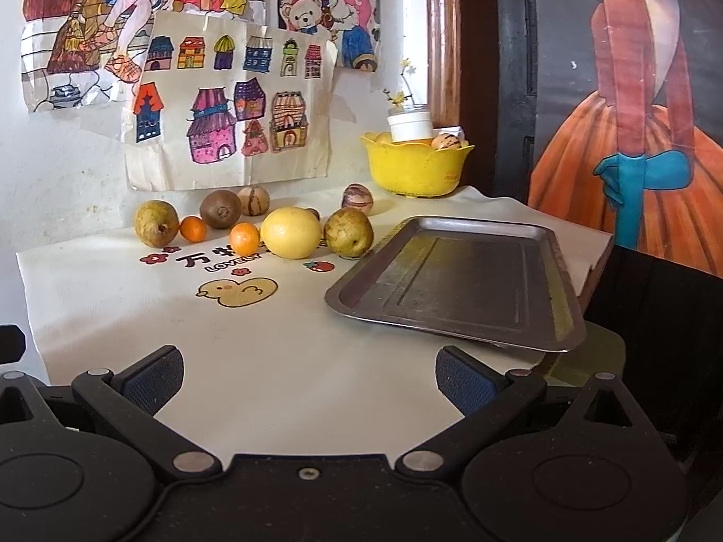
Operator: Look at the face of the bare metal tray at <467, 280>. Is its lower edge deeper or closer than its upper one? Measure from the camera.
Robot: closer
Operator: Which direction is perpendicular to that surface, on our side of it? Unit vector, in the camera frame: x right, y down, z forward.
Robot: [0.01, -0.92, -0.39]
